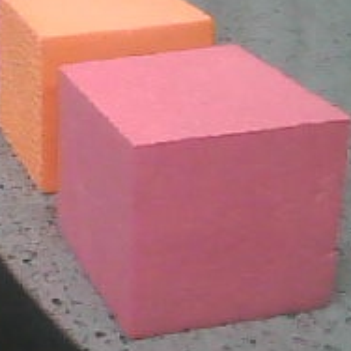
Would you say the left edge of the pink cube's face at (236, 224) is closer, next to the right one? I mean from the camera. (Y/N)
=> Y
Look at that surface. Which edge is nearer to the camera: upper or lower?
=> Upper.
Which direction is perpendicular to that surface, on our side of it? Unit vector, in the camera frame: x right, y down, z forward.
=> (0.39, 0.44, -0.81)
